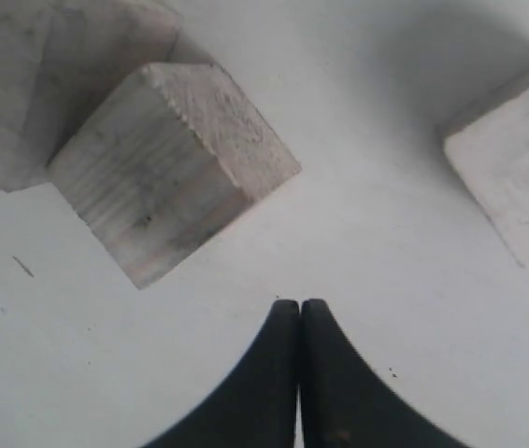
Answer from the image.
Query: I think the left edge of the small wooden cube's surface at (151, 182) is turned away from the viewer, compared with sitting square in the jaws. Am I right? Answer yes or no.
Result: Yes
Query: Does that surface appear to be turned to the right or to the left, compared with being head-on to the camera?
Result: To the left
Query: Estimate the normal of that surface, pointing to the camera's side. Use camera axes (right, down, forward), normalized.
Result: (-0.33, 0.29, -0.90)
